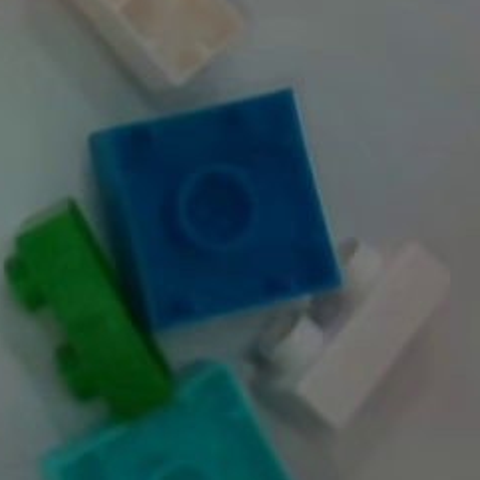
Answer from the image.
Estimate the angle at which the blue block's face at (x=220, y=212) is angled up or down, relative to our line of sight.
up by 3 degrees
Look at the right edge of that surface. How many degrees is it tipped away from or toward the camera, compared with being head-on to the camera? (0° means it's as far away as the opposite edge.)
away from the camera by 26 degrees
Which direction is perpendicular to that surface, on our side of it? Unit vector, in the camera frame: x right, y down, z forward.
[0.44, -0.03, -0.90]
